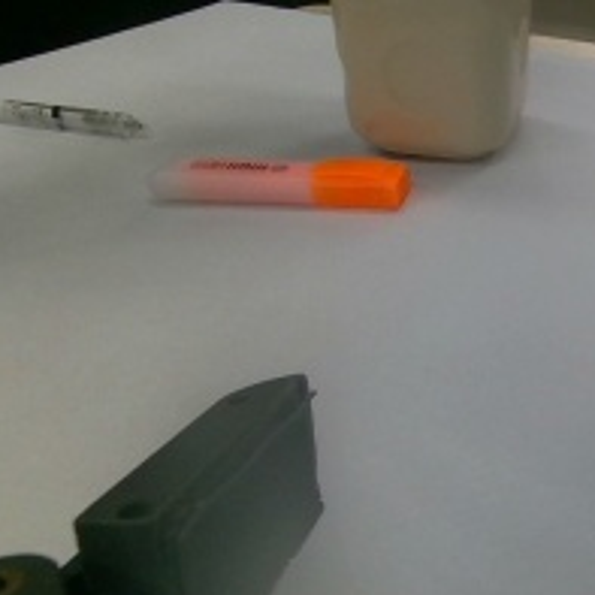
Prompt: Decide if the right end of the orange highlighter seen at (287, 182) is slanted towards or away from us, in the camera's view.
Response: Towards

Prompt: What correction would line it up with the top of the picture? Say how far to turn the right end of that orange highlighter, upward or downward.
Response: Turn it up by 2 degrees

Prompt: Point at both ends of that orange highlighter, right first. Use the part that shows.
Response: (409, 186) and (151, 178)

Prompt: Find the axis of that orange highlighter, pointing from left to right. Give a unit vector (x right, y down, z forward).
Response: x=0.90, y=0.04, z=-0.43

